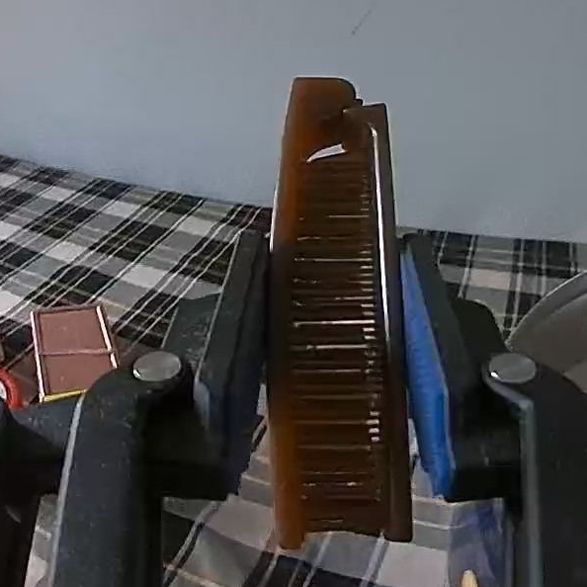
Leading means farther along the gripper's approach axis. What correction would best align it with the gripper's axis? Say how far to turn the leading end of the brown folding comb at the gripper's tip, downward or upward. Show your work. Ends: upper (335, 77); lower (340, 549)
Axis, lower to upper (right, down, forward): (0.03, -0.92, 0.38)
Fingers: (0.05, -0.55, 0.83)
Result: turn it down by 34°
